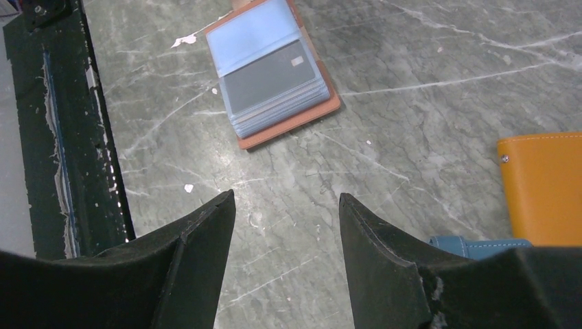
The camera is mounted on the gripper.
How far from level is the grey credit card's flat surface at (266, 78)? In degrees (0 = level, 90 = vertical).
9°
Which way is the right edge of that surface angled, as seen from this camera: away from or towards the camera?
towards
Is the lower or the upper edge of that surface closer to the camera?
the lower edge
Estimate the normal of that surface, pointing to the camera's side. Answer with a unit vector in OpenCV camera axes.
[-0.31, -0.36, -0.88]
